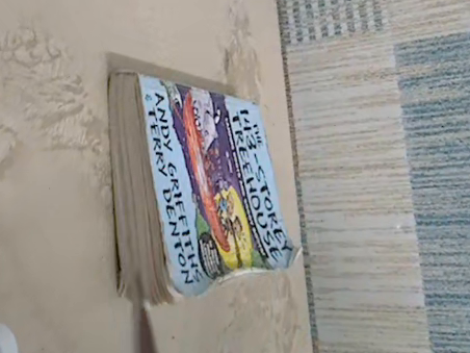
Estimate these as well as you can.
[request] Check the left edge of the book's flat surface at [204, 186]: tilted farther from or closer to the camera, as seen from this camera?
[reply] closer to the camera
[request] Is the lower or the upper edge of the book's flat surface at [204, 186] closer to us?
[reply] the lower edge
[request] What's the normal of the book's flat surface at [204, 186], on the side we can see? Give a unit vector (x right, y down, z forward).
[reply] x=0.90, y=-0.20, z=-0.38
